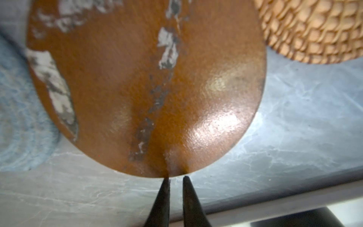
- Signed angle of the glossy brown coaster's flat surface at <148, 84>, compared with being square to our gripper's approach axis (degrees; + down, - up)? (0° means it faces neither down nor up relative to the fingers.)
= 0
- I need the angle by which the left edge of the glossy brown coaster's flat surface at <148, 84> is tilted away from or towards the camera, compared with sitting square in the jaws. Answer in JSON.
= {"direction": "towards", "degrees": 3}
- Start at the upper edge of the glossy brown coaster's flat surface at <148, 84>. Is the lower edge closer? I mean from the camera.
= nope
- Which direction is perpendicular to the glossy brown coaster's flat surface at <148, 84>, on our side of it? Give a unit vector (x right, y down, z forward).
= (0.08, 0.47, -0.88)
